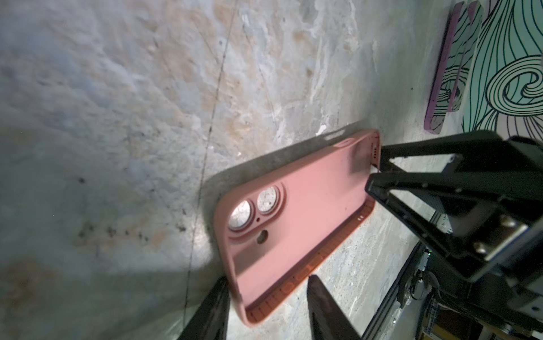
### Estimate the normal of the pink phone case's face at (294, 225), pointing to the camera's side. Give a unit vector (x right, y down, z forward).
[0.62, 0.20, -0.76]

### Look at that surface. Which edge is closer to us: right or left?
Left.

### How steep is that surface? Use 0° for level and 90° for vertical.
1 deg.

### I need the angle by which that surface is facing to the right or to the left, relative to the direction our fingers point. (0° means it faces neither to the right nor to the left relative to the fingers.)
Right by 37 deg.

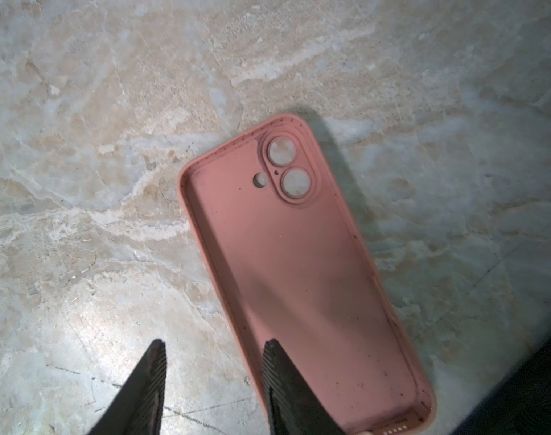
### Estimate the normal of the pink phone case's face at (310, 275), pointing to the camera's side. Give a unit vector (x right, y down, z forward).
[0.08, -0.04, -1.00]

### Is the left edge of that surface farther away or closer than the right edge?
Closer.

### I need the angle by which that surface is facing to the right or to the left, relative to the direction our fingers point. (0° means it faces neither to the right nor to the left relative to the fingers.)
Left by 12 deg.

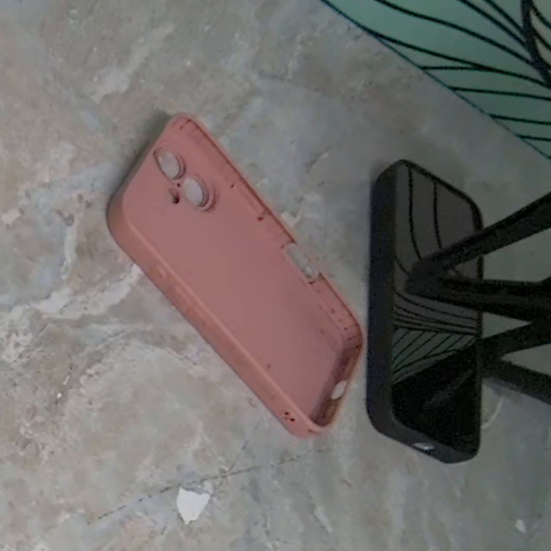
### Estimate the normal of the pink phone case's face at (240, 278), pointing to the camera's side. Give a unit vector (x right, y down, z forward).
[0.77, -0.41, -0.49]

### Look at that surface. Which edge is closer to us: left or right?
Left.

